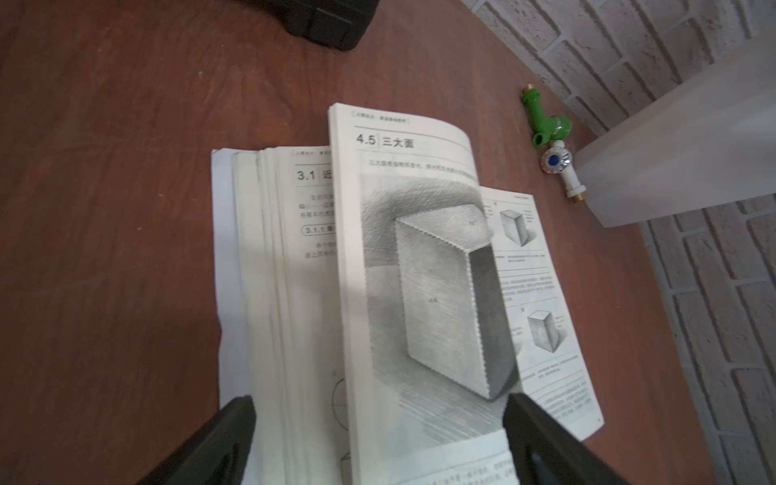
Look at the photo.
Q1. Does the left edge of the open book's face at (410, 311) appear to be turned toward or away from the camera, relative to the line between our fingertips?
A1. toward

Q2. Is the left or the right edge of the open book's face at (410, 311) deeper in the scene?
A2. right

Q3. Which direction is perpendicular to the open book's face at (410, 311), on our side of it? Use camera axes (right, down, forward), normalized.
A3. x=0.41, y=-0.31, z=-0.86

